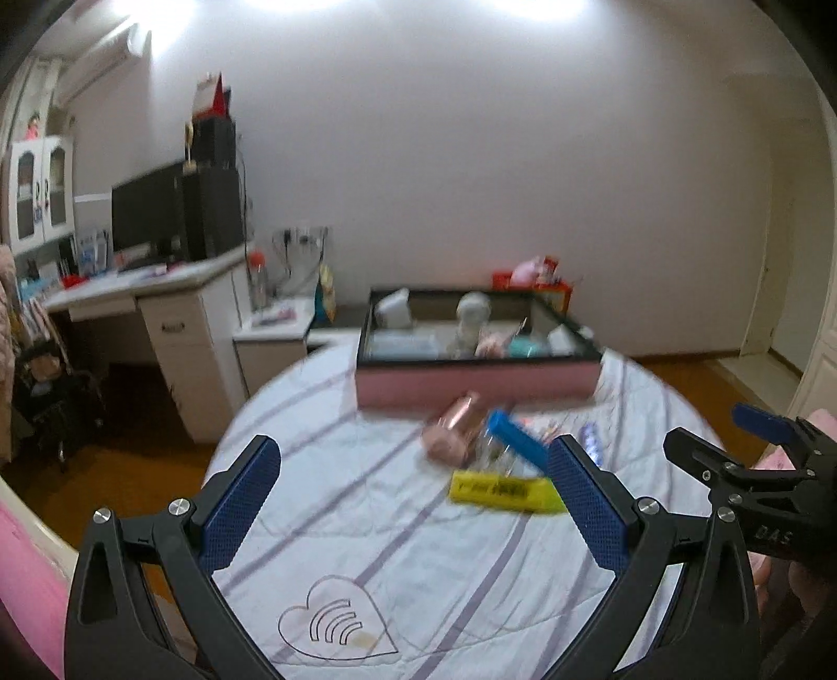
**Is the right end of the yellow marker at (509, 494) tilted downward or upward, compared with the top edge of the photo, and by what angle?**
8 deg down.

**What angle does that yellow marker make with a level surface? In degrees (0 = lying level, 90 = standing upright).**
2 deg.

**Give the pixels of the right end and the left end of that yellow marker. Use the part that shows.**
(567, 501) and (450, 483)

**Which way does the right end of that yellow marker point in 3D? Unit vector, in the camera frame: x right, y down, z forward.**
x=0.97, y=0.16, z=-0.20

